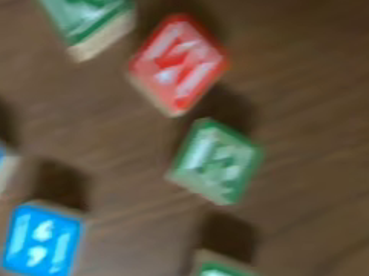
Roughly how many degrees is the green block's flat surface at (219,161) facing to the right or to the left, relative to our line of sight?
7° to the right.
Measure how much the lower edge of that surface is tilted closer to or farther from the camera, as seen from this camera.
0°.
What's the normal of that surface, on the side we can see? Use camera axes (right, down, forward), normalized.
x=0.05, y=-0.04, z=-1.00
